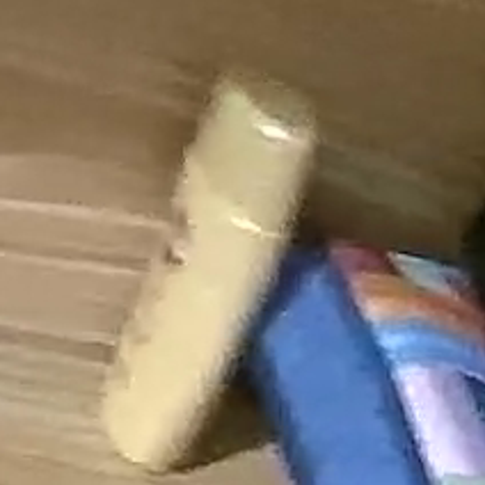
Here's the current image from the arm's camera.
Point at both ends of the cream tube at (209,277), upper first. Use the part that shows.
(276,84) and (132,467)
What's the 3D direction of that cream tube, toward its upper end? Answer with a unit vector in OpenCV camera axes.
(0.34, -0.83, -0.45)
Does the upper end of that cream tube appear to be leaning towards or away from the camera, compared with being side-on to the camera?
Towards.
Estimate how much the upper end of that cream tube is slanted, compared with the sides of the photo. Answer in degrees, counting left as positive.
-20
